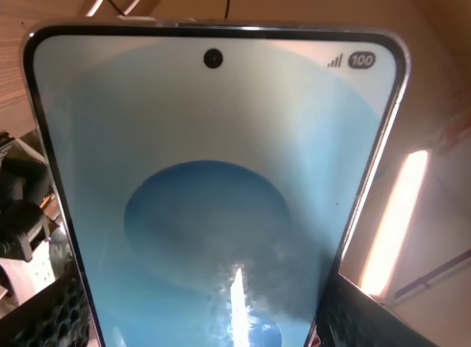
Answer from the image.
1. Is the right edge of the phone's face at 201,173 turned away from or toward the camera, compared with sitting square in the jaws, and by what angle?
1° toward
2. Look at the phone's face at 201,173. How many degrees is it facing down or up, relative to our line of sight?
27° down
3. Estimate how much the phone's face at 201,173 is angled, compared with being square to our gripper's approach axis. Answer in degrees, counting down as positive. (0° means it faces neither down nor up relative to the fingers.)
1
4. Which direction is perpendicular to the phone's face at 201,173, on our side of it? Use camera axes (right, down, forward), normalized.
(0.06, 0.45, -0.89)
